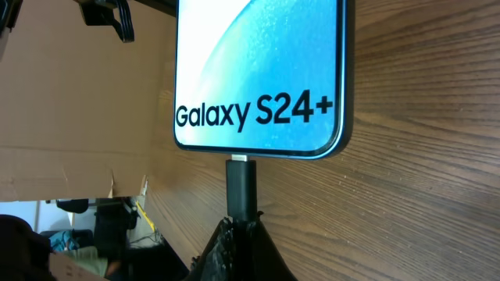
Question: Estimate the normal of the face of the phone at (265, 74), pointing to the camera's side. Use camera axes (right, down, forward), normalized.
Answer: x=-0.61, y=-0.04, z=-0.79

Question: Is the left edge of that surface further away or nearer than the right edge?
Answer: further away

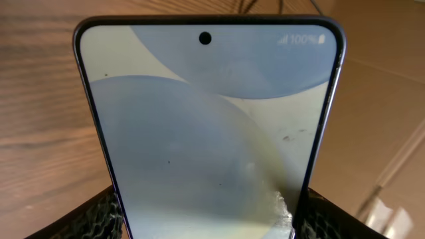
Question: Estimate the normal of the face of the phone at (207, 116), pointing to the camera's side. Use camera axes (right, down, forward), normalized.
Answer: x=-0.05, y=0.46, z=-0.88

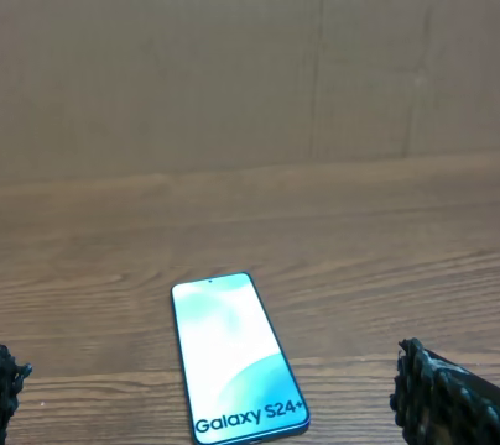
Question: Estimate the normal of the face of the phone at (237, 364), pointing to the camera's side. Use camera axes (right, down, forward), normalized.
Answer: x=-0.05, y=-0.85, z=-0.52

